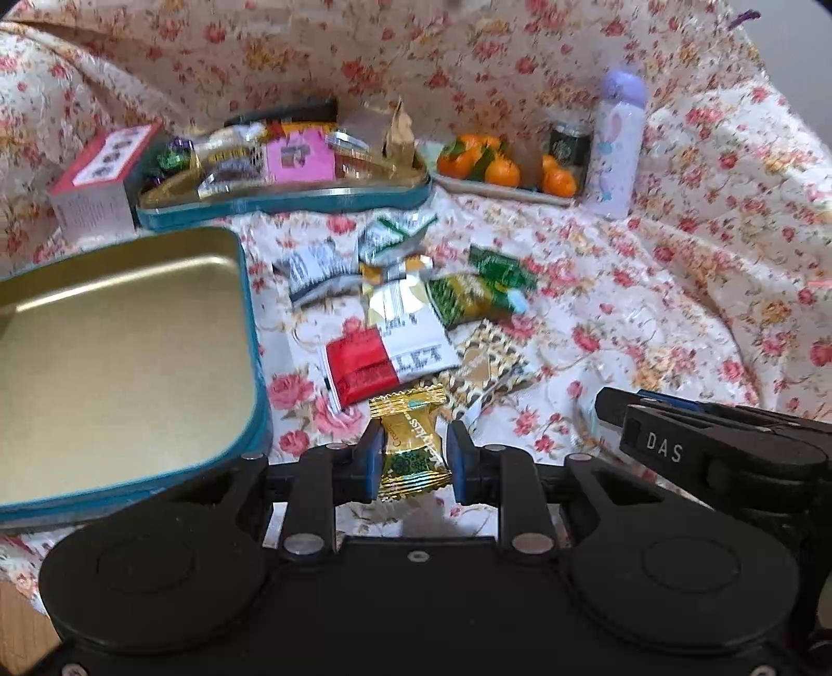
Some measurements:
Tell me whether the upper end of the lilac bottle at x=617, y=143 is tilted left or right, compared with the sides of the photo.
Right
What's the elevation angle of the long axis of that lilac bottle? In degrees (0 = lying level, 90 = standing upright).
72°
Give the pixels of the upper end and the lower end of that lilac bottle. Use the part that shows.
x=626, y=71 and x=603, y=216
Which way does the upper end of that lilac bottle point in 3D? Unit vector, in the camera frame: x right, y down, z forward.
[0.08, -0.85, -0.52]
